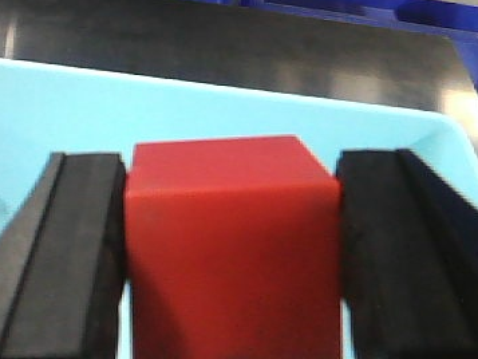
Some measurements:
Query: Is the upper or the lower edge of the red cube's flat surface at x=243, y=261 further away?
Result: The lower edge.
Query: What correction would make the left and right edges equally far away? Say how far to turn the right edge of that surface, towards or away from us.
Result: Turn it 6° towards us.
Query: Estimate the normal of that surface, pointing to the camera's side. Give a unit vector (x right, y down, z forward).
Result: x=0.09, y=0.34, z=-0.94
